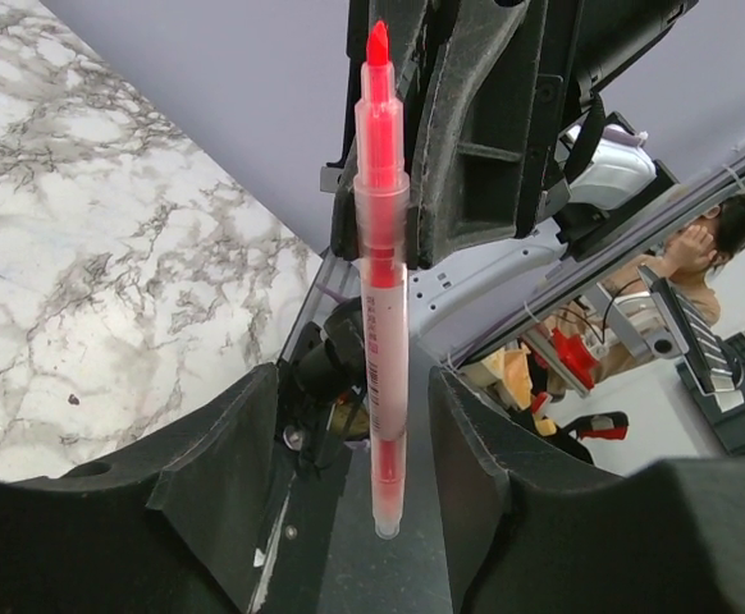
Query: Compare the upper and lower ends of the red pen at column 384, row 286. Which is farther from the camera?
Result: the lower end
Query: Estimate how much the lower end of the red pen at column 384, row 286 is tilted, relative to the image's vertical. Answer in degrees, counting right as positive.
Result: 2
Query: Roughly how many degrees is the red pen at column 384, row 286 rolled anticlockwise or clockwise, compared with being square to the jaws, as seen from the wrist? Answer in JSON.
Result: {"direction": "anticlockwise", "degrees": 2}
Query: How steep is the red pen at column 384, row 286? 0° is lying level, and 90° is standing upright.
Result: 44°
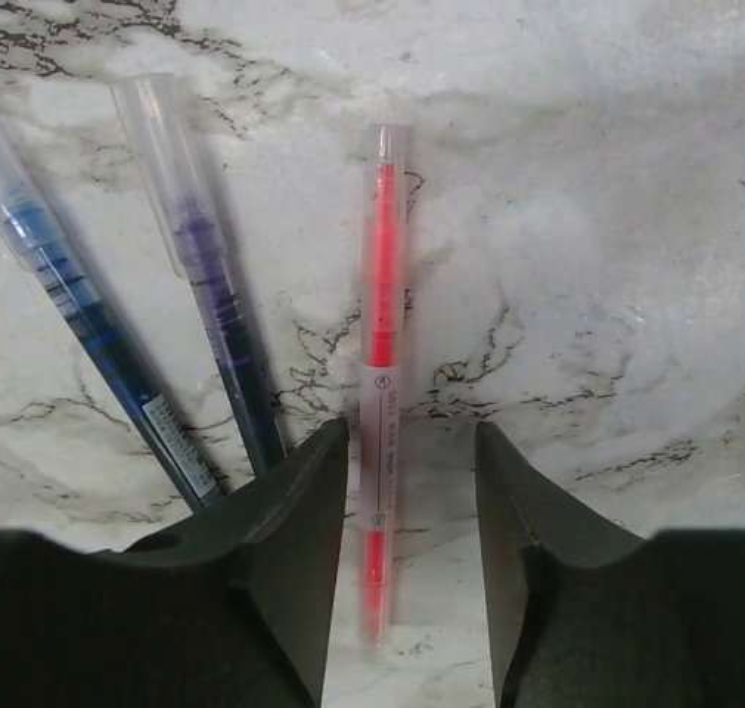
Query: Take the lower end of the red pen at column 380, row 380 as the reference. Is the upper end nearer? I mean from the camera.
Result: yes
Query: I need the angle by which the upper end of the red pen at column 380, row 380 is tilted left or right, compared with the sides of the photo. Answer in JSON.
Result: {"direction": "right", "degrees": 1}
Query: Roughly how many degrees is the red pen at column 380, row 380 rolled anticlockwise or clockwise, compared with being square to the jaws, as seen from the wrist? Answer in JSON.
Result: {"direction": "clockwise", "degrees": 4}
